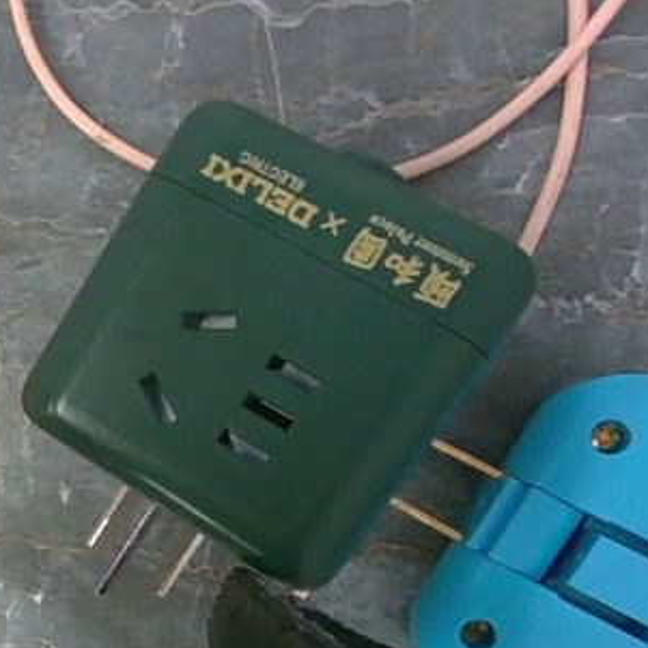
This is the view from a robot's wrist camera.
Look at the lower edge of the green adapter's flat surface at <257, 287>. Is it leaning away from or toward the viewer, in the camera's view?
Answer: Toward the viewer
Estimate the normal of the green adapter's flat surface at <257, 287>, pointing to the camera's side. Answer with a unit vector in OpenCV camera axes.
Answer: [0.04, -0.12, -0.99]
